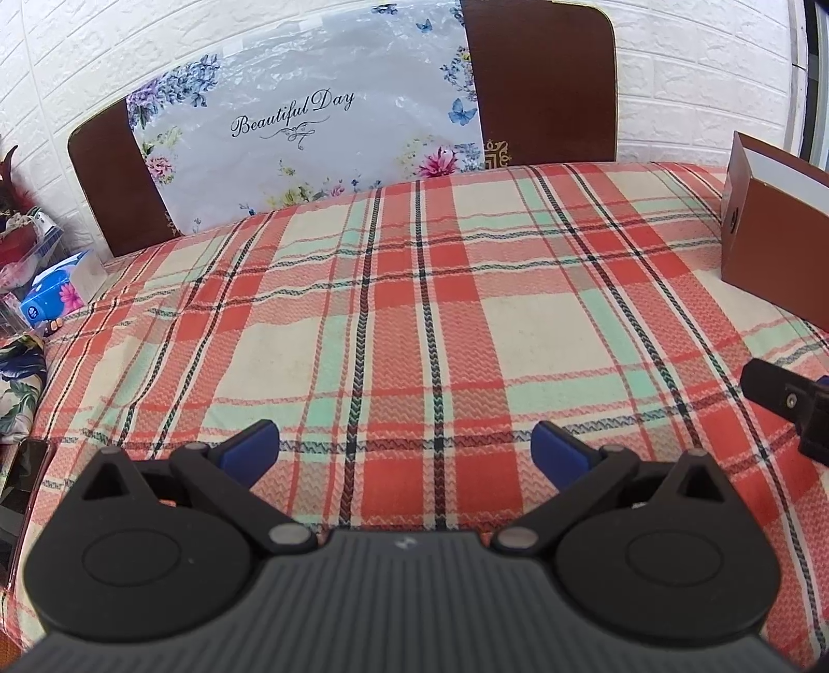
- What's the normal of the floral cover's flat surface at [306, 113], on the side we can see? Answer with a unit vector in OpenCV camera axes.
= [0.06, 0.66, -0.75]
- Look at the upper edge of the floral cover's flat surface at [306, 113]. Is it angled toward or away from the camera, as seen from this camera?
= toward
